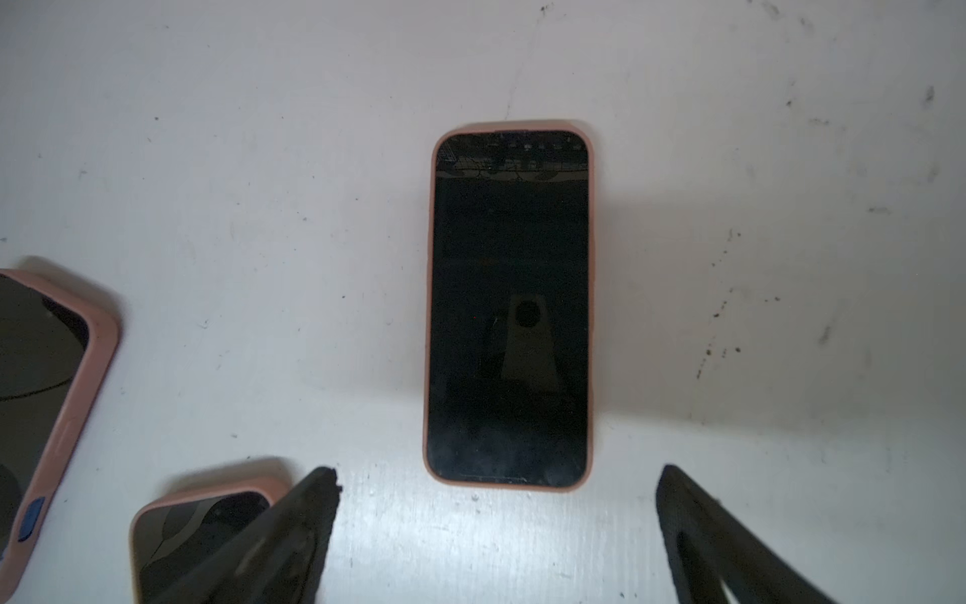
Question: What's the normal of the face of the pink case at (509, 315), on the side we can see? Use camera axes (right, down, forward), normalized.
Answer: [-0.11, -0.05, -0.99]

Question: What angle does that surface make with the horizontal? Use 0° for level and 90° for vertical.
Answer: 1°

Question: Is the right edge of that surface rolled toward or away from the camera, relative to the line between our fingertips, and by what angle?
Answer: 5° toward the camera

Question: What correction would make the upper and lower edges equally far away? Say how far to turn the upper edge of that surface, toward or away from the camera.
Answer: turn it 1° toward the camera

